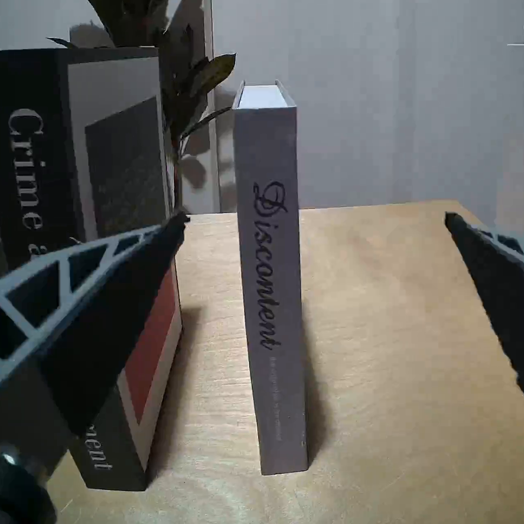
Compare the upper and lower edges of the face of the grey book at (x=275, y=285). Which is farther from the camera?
Lower.

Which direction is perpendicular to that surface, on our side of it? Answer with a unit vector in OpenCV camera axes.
[0.00, 0.49, -0.87]

